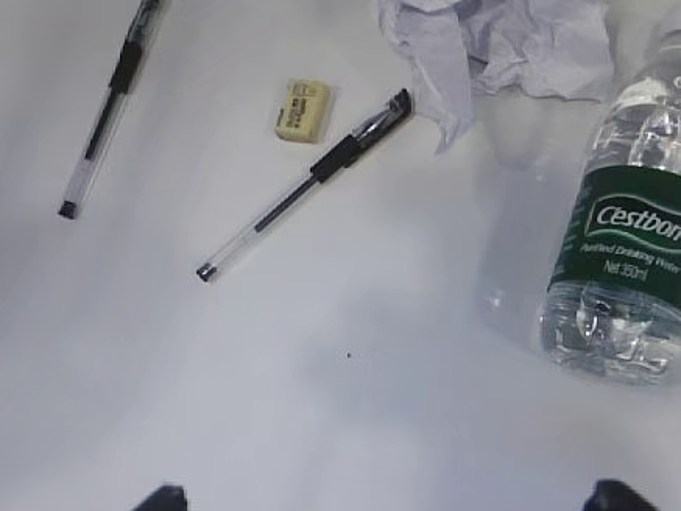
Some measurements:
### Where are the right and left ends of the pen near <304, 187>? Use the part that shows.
<411, 96> and <199, 276>

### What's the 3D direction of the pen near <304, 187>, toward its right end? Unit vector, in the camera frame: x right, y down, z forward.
[0.77, -0.64, -0.06]

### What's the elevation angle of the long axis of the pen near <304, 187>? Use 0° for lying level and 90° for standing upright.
4 degrees.

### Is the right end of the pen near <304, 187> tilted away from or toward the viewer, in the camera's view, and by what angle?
3 degrees toward the viewer.

